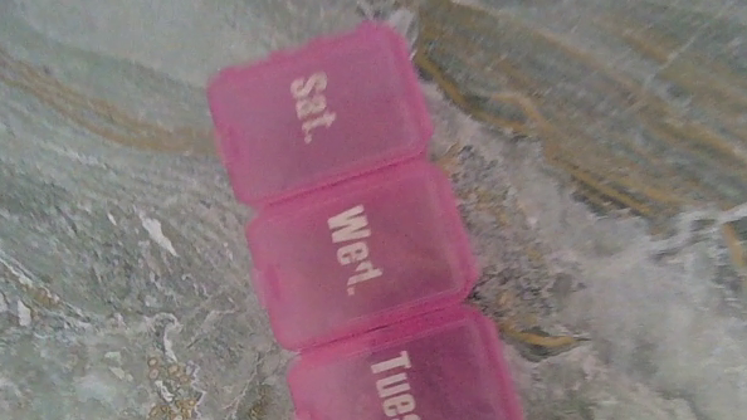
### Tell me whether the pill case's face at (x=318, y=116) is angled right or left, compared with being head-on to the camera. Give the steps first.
Normal (right, down, forward): [-0.19, -0.20, -0.96]
Result: left

